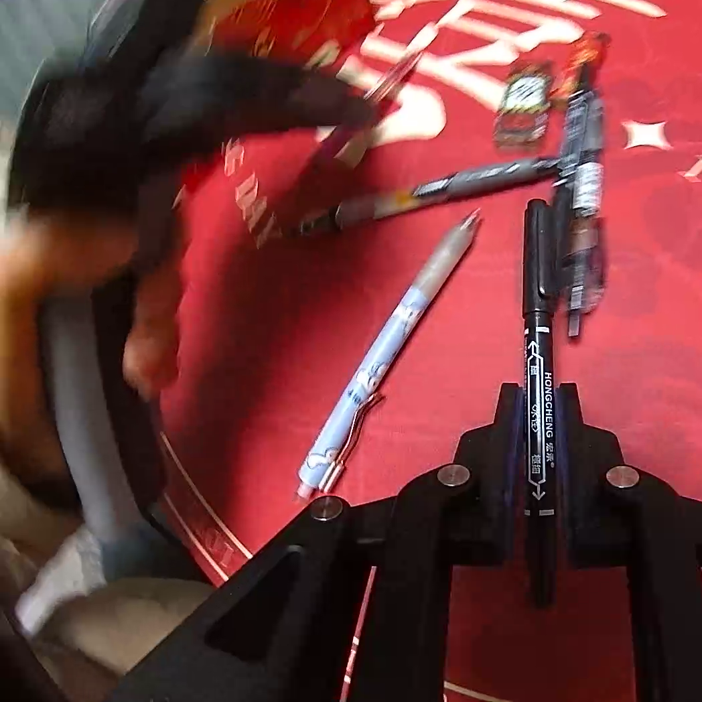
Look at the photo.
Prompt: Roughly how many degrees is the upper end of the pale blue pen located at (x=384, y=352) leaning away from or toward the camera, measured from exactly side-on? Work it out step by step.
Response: Ends: upper (x=477, y=208); lower (x=303, y=500)
Axis, lower to upper (right, down, forward): x=0.53, y=-0.85, z=0.01
Result: 3° away

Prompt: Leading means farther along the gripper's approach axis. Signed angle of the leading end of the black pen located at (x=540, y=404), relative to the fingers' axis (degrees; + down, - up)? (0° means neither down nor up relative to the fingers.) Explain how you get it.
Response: Ends: upper (x=536, y=199); lower (x=543, y=605)
Axis, lower to upper (right, down, forward): x=0.16, y=-0.94, z=0.29
Fingers: x=0.41, y=-0.39, z=0.82
Result: -47

